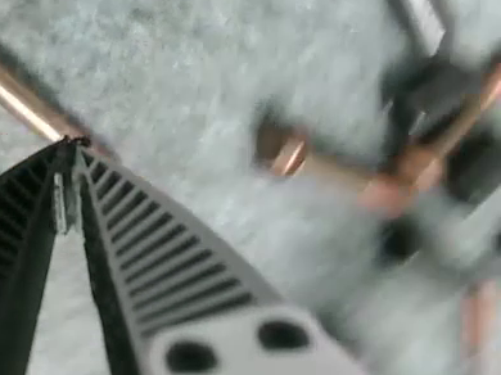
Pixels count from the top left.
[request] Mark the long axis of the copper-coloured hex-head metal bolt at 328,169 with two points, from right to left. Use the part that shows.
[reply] 409,204 and 254,138
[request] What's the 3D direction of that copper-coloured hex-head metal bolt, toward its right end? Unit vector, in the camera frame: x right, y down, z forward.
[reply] (0.65, 0.23, 0.72)
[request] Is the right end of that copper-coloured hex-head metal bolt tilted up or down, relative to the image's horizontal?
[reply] Down.
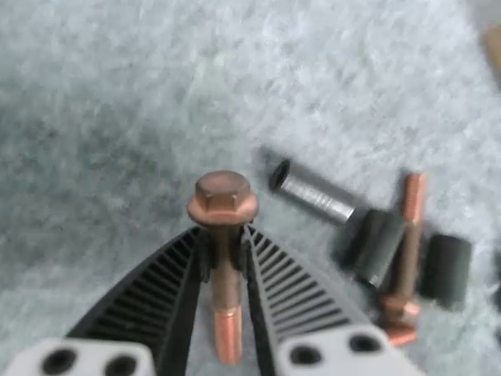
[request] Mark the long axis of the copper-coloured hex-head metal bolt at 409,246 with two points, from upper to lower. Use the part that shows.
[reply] 419,173 and 399,322
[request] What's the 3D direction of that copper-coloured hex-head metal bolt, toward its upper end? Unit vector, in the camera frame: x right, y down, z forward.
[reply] (0.32, -0.84, 0.45)
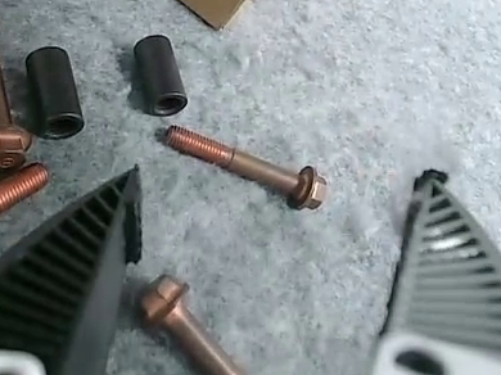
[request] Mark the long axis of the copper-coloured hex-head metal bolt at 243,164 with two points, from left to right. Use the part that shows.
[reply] 166,132 and 325,197
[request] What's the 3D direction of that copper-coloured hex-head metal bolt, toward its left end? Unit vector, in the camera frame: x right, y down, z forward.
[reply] (-0.88, -0.35, -0.32)
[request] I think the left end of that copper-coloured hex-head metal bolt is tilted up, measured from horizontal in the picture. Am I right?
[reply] Yes.
